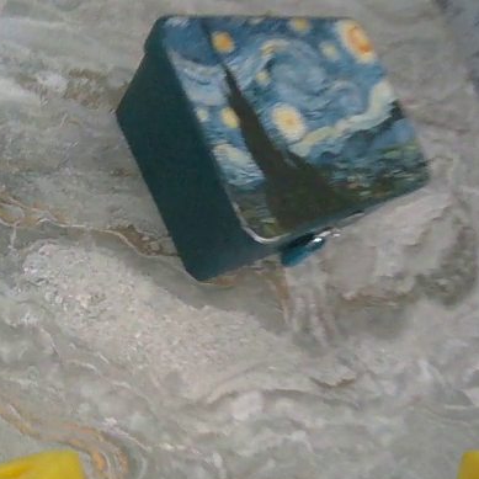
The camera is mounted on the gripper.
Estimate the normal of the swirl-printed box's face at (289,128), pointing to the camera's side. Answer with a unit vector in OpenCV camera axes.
x=0.49, y=-0.35, z=-0.80
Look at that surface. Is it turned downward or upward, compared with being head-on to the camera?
Up
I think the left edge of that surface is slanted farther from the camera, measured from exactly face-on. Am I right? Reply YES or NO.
NO
